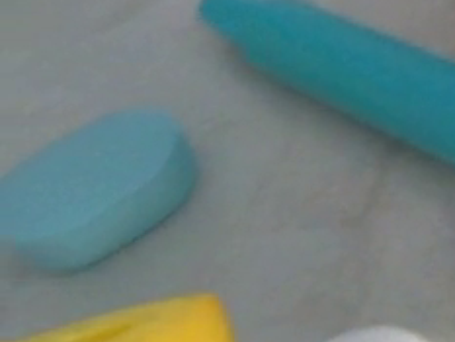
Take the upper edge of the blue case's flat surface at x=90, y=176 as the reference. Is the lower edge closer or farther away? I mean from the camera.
closer
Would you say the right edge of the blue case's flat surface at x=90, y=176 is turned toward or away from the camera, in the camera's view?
toward the camera
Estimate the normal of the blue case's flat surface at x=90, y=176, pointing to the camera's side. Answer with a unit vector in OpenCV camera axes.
x=-0.34, y=-0.58, z=-0.74
